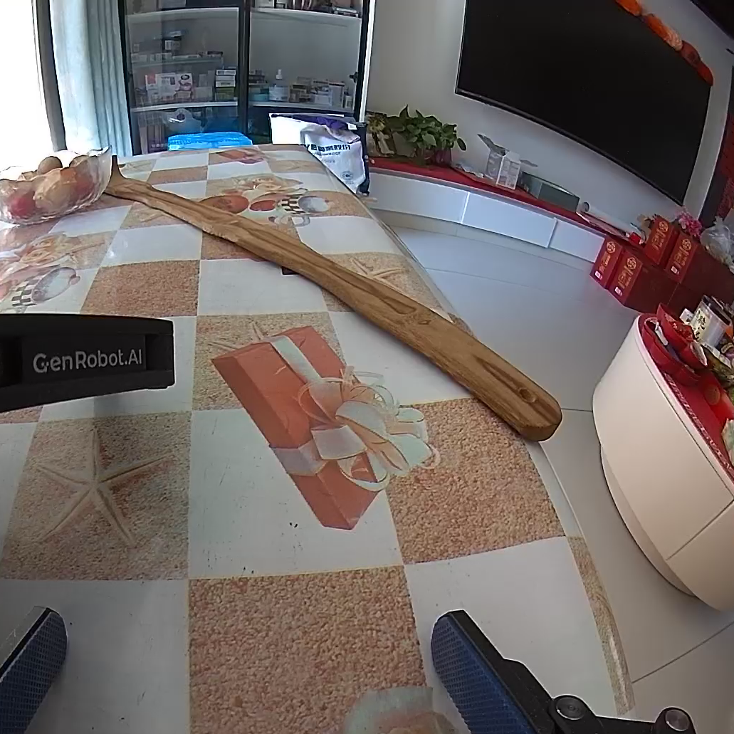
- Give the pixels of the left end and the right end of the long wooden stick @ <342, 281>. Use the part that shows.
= <104, 181> and <556, 428>
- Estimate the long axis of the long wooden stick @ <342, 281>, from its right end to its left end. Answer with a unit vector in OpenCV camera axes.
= [-0.72, -0.52, 0.46]
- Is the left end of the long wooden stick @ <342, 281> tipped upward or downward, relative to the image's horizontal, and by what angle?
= Up by 29°.
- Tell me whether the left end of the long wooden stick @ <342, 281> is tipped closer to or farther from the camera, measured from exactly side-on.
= Farther.
